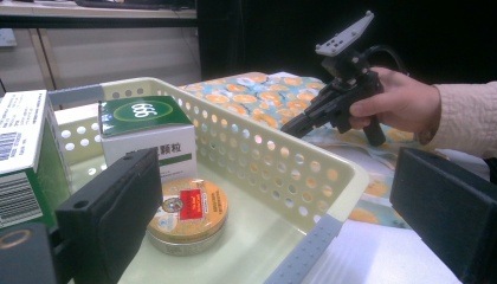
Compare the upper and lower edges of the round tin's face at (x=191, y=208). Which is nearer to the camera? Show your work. Normal (right, down, forward): x=0.09, y=-0.84, z=-0.53
Result: Lower.
